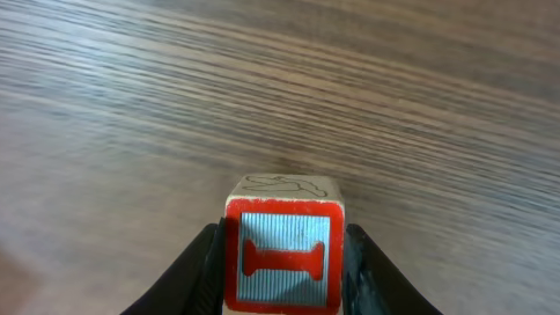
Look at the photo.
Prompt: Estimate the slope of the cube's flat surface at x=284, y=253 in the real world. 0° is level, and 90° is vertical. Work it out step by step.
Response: Normal (right, down, forward): x=-0.07, y=0.07, z=-0.99
Up: x=-0.05, y=0.14, z=-0.99
Result: 4 degrees

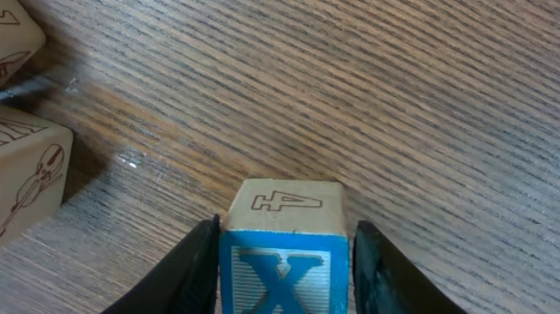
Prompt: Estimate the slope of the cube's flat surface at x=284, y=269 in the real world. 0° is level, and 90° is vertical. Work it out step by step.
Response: Normal (right, down, forward): x=-0.09, y=0.28, z=-0.96
Up: x=-0.12, y=0.33, z=-0.94
Result: 4 degrees

